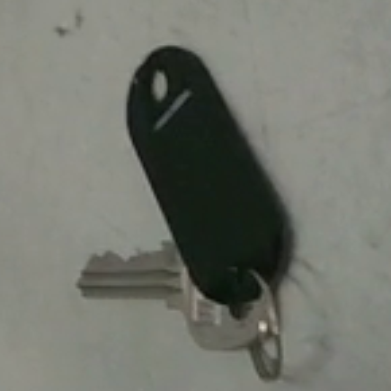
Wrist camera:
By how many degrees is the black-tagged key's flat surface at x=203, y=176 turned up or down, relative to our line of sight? 0 deg
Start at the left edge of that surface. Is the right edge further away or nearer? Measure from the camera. Nearer
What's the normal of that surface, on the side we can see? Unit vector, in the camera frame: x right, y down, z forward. [-0.72, 0.01, -0.69]
